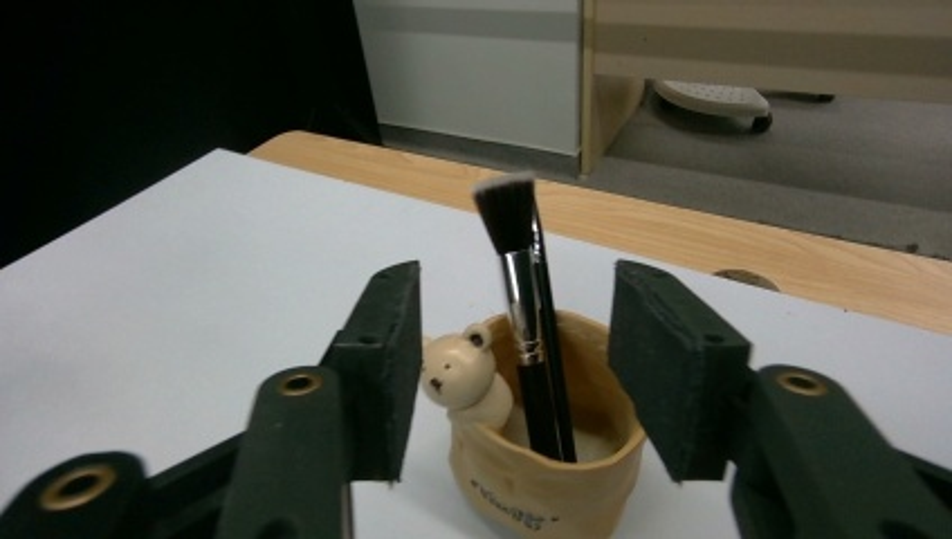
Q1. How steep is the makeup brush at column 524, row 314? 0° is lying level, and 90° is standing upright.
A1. 48°

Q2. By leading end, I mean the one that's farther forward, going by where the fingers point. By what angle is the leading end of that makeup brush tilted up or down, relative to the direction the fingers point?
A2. Up by 71°

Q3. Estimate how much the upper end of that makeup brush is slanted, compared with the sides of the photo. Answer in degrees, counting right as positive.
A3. -9

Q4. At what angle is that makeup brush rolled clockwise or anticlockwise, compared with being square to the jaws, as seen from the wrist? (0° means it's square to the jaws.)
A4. Anticlockwise by 10°

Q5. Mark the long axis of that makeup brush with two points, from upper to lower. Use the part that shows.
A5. column 503, row 176 and column 547, row 460

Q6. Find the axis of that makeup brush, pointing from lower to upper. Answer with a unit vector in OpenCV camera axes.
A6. (-0.15, -0.99, 0.01)

